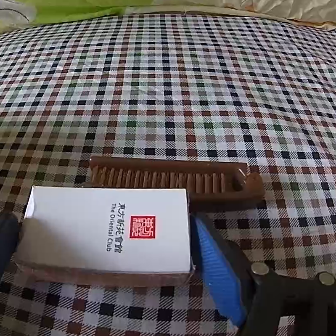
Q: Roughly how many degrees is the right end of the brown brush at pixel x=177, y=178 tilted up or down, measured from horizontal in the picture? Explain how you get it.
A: Ends: right x=265, y=187; left x=88, y=167
Result: 7 deg down.
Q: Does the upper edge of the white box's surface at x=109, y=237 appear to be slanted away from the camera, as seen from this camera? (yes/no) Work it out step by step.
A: Normal (right, down, forward): [0.09, -0.58, -0.81]
Result: Yes.
